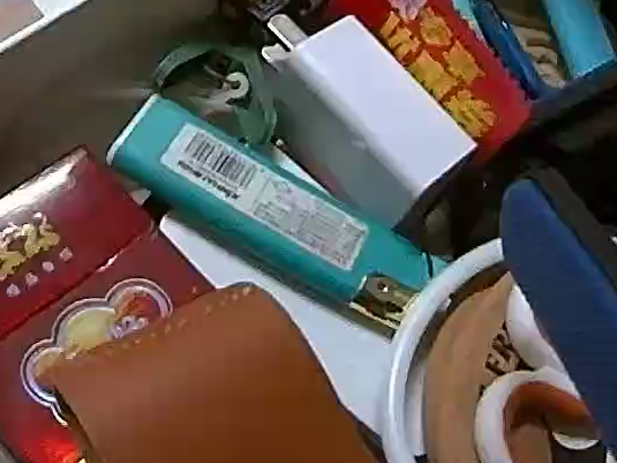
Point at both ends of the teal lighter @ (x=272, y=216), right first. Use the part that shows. (x=418, y=306) and (x=129, y=119)
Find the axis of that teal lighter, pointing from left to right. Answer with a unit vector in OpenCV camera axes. [0.83, 0.54, 0.10]
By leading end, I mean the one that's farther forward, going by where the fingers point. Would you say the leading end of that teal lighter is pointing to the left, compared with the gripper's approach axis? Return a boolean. true
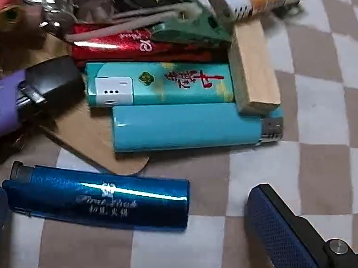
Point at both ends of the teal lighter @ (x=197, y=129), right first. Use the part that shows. (x=283, y=129) and (x=111, y=127)
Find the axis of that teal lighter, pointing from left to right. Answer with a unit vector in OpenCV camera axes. [0.97, 0.02, 0.25]
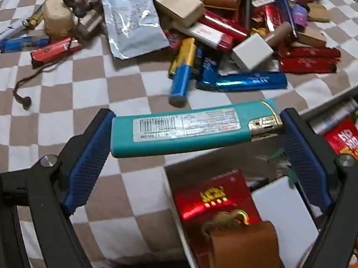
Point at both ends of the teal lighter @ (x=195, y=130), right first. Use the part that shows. (x=280, y=113) and (x=109, y=141)
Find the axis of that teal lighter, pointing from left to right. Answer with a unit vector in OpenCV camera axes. [0.99, -0.15, 0.04]
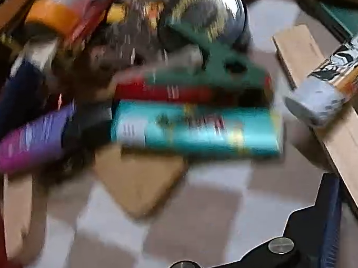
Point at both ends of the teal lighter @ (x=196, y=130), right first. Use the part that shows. (x=283, y=137) and (x=111, y=121)
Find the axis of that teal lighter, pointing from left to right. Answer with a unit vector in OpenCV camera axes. [0.93, 0.08, -0.35]
